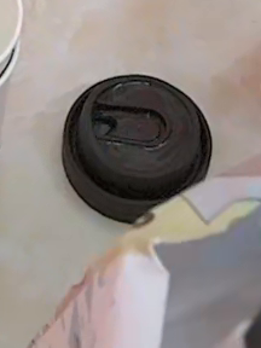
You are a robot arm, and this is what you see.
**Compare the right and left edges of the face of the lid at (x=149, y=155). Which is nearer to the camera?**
left

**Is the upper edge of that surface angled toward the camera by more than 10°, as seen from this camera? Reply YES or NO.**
NO

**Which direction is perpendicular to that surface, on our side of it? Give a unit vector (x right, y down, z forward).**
(0.11, -0.53, -0.84)

